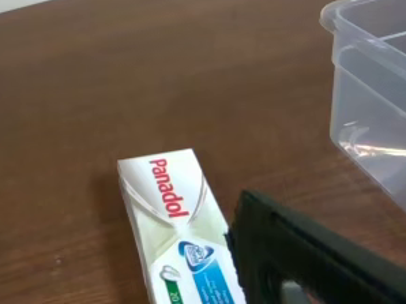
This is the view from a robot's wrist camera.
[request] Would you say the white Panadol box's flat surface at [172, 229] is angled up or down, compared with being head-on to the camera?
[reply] Up.
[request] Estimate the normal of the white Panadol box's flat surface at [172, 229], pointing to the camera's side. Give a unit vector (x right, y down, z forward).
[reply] [0.02, -0.72, -0.70]
